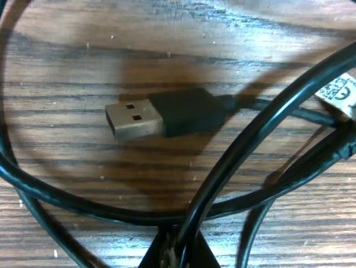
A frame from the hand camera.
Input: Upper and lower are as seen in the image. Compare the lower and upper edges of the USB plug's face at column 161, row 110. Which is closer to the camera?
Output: lower
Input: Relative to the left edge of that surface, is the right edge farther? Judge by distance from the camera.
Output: nope
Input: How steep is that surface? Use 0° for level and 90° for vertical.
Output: 64 degrees
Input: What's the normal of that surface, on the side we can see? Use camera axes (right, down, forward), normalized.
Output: x=-0.07, y=-0.77, z=-0.63
